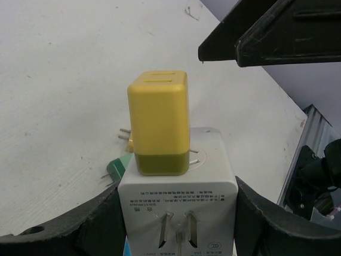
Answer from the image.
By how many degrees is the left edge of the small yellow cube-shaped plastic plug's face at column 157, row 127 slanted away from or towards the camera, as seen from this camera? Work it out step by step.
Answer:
Normal (right, down, forward): (-0.08, 0.36, -0.93)
Result: Away from the camera by 8°
